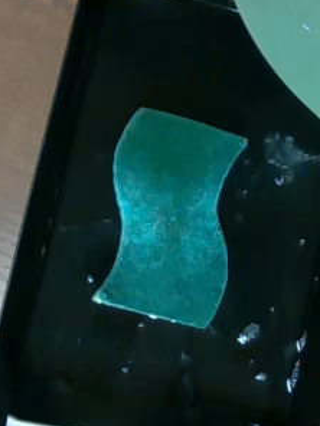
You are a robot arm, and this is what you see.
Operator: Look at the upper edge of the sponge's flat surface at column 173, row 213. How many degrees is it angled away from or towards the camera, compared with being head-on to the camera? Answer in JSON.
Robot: {"direction": "away", "degrees": 2}
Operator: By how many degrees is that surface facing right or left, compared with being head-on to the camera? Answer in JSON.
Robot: {"direction": "right", "degrees": 4}
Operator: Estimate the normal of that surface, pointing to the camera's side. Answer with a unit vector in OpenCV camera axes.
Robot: x=0.04, y=-0.04, z=-1.00
